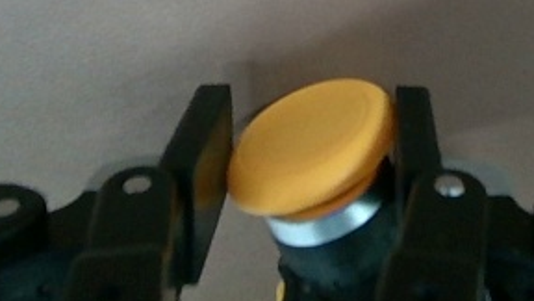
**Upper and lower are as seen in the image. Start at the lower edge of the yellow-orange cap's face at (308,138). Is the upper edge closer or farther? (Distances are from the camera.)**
Farther.

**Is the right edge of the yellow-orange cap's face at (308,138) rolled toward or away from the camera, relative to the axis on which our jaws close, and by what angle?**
22 degrees toward.

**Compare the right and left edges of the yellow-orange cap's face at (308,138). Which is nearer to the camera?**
Right.

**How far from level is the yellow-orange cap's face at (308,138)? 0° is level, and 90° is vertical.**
82 degrees.

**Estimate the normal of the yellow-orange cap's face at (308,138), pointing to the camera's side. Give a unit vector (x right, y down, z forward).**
(-0.44, -0.73, -0.52)

